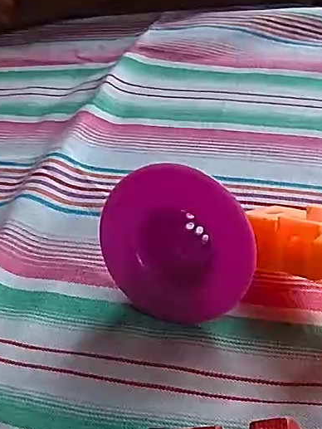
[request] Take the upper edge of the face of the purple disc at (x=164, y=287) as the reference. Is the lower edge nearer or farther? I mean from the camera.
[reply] farther
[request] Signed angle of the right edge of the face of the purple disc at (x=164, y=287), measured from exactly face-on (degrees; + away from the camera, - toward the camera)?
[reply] -21
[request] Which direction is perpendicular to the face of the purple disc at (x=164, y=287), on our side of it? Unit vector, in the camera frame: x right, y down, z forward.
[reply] (-0.34, 0.28, -0.90)
